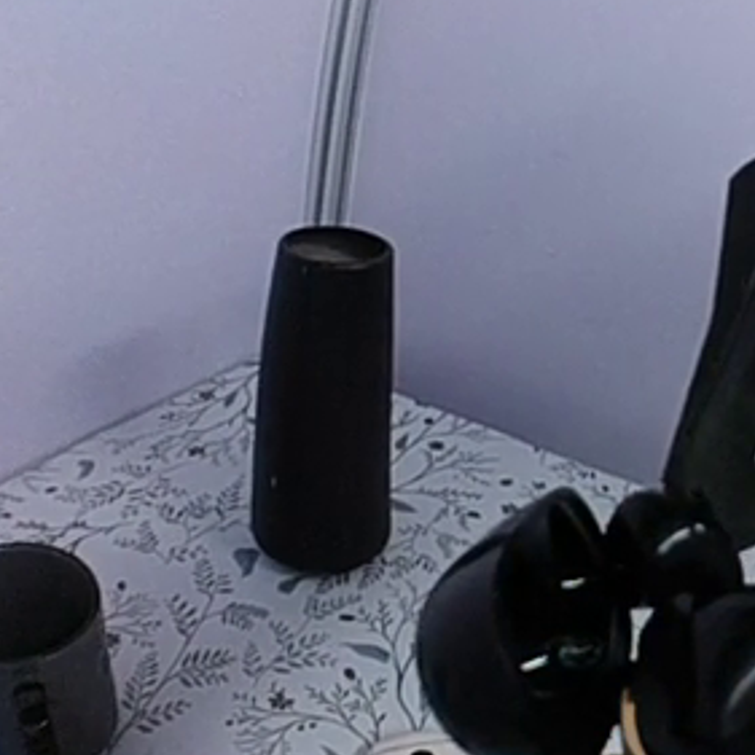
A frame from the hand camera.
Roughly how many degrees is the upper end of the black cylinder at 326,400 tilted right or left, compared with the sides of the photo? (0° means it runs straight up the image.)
right by 3 deg
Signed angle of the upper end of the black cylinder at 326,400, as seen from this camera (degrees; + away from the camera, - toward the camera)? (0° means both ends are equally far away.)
-26
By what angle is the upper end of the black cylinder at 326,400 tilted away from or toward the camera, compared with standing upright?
away by 3 deg
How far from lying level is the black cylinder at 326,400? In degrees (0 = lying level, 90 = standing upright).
87 deg
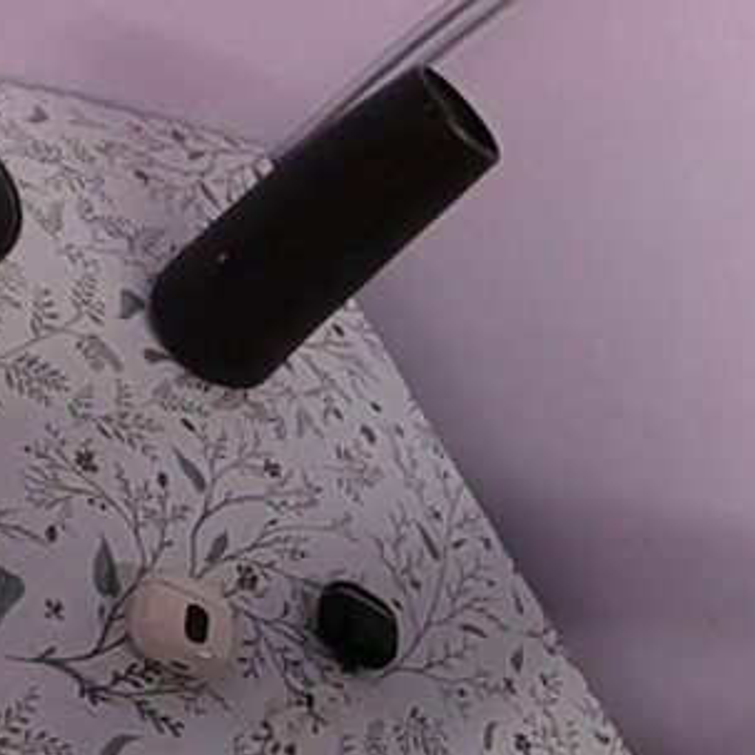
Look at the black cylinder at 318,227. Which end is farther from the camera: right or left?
left
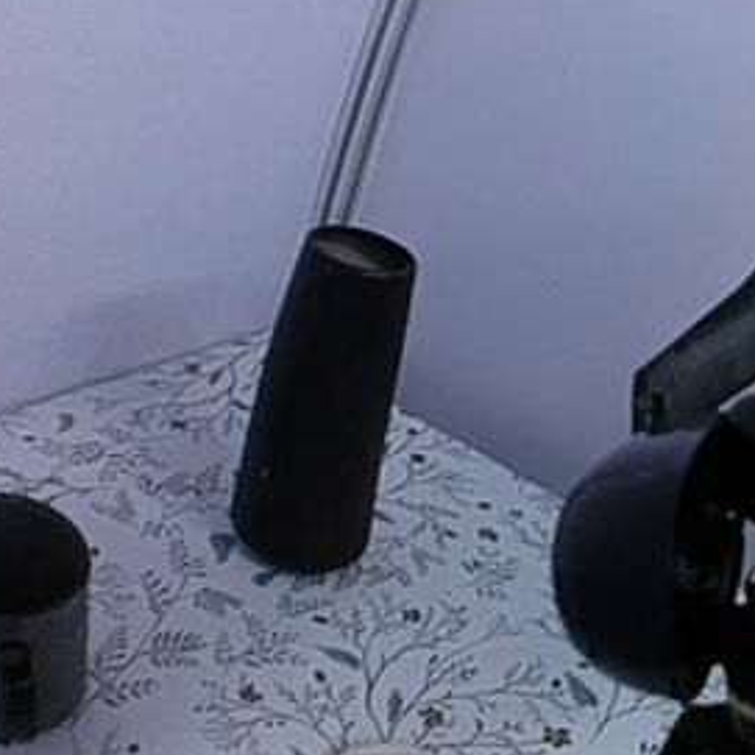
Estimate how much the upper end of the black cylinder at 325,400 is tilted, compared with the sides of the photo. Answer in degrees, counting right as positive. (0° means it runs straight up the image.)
15
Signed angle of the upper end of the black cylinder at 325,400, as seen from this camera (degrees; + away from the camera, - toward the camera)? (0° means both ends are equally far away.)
-26
